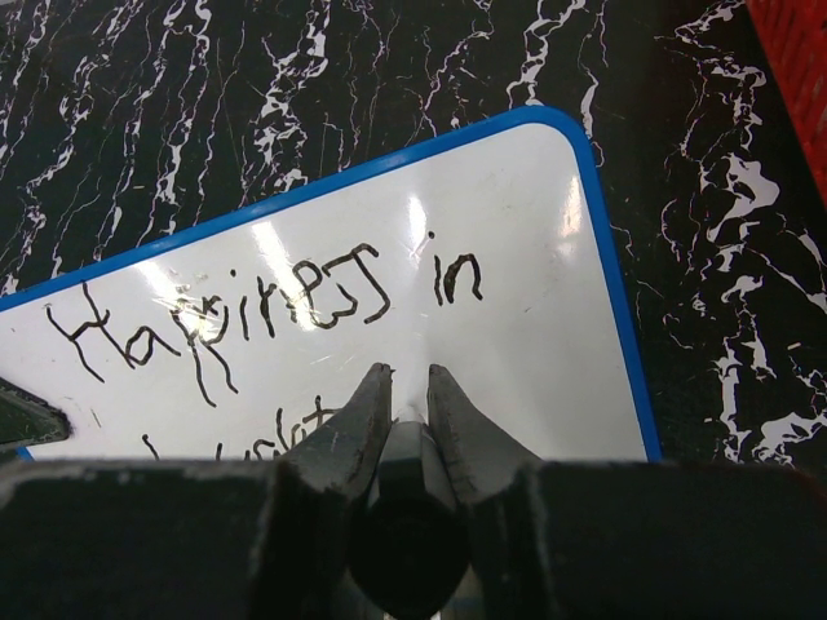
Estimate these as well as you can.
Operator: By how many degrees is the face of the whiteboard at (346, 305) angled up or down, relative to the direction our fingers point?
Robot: 31 deg up
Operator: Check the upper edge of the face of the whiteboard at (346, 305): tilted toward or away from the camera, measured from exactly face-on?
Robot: Toward
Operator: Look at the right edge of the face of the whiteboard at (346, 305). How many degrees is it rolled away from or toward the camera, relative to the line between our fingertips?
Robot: 8 deg toward
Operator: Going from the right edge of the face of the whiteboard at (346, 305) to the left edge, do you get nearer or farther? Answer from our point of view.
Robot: Farther
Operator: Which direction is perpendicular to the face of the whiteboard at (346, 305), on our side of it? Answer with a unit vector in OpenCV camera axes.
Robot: (-0.14, 0.32, -0.94)
